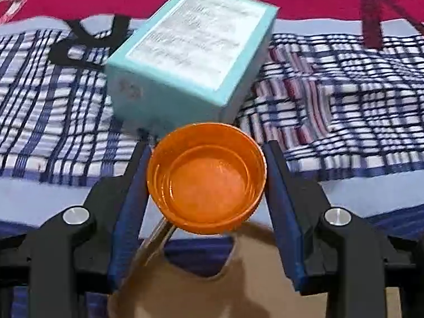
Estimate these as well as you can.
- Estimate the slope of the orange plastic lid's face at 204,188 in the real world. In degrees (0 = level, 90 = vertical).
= 14 degrees
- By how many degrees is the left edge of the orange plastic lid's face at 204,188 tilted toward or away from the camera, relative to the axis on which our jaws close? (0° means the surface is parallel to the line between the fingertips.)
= 3 degrees away from the camera
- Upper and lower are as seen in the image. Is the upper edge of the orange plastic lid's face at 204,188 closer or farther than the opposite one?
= farther
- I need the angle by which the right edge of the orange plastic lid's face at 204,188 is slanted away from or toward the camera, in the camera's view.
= 3 degrees toward the camera
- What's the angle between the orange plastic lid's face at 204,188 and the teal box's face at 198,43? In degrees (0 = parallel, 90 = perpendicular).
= 10 degrees
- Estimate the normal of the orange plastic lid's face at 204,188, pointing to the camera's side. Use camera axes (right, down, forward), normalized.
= [-0.03, -0.43, -0.90]
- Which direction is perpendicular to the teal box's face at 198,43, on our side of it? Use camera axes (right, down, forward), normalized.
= [0.09, -0.55, -0.83]
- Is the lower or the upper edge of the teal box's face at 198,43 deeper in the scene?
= the upper edge
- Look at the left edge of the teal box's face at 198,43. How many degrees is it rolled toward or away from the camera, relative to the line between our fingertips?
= 3 degrees toward the camera
